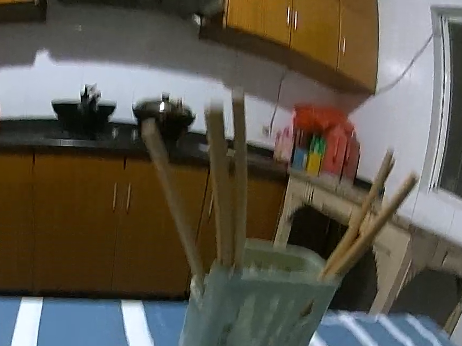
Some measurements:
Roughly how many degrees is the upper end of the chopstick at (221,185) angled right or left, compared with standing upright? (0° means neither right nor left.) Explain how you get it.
Ends: upper (211,105); lower (226,266)
Axis, lower to upper (right, down, forward): [-0.05, -0.87, -0.49]
Up: [0.22, -0.97, -0.10]
Result: 15 degrees left

